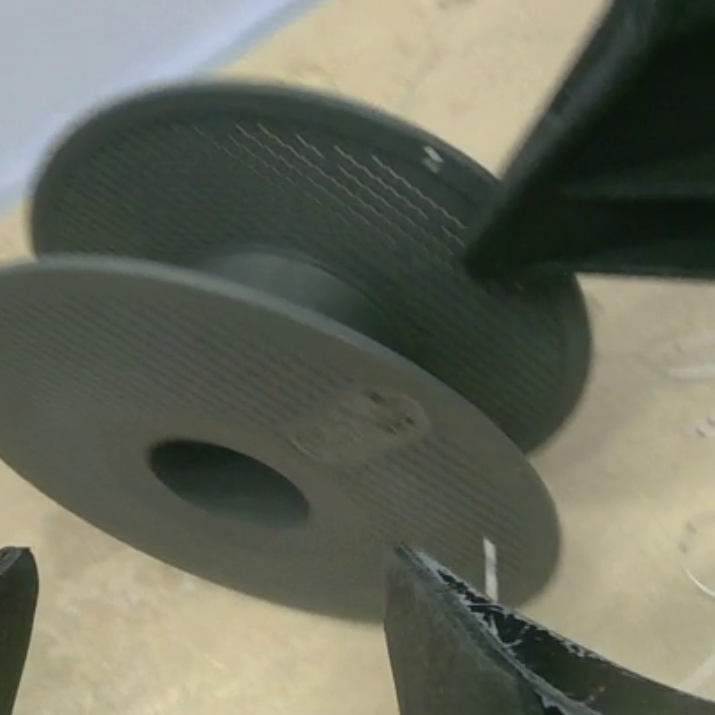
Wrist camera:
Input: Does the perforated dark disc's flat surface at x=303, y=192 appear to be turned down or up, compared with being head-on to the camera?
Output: Down
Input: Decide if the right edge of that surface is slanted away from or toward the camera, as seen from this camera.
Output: Toward
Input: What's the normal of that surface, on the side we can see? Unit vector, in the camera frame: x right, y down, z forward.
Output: x=-0.22, y=0.62, z=-0.75
